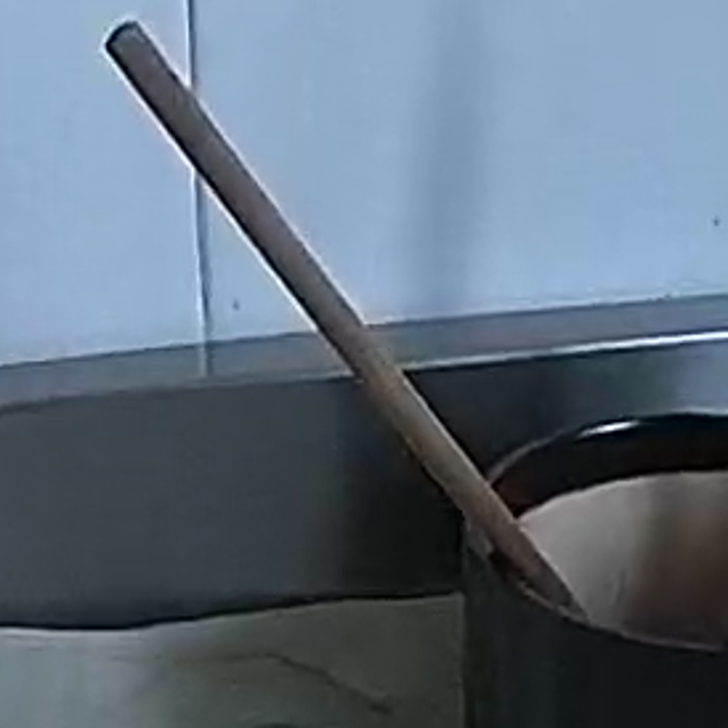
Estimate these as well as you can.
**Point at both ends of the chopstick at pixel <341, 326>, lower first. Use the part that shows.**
<573, 622> and <116, 27>

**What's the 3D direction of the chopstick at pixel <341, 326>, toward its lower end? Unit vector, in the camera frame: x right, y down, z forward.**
[0.58, 0.74, 0.34]

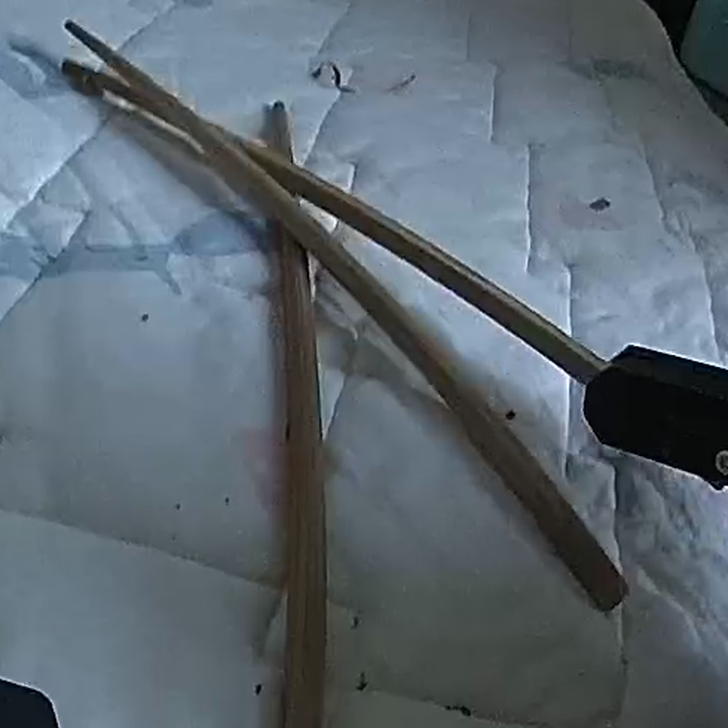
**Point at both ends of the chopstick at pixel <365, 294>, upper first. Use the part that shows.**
<69, 21> and <621, 600>

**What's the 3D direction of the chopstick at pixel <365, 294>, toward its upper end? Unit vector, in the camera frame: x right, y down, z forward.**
[-0.62, -0.67, 0.39]

